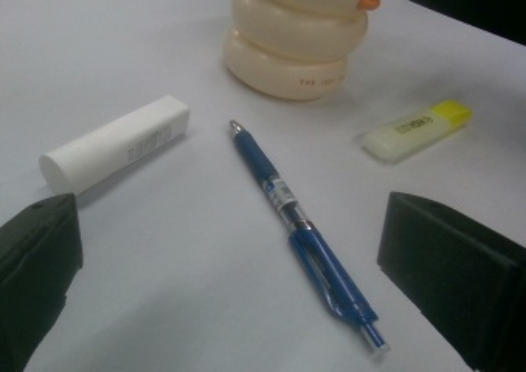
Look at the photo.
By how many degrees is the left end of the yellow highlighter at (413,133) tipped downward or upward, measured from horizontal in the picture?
25° down
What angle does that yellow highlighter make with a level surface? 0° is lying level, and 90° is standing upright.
1°
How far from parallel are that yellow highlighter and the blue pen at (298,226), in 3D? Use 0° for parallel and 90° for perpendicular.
77°
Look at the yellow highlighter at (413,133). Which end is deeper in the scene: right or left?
right
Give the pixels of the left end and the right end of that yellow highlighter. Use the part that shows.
(366,155) and (469,107)
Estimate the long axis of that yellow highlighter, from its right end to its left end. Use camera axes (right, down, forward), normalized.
x=-0.74, y=0.32, z=-0.59
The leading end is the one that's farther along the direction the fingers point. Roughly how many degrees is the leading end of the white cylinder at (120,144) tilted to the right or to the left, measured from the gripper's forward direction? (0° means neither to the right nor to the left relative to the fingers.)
39° right
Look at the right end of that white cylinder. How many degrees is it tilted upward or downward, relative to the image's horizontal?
29° up
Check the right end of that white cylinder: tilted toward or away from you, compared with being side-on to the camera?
away
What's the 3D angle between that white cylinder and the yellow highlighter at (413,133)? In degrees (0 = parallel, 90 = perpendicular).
20°
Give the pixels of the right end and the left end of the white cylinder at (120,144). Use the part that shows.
(188,107) and (48,184)
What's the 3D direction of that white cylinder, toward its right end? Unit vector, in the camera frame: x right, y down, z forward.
x=0.47, y=-0.49, z=0.74
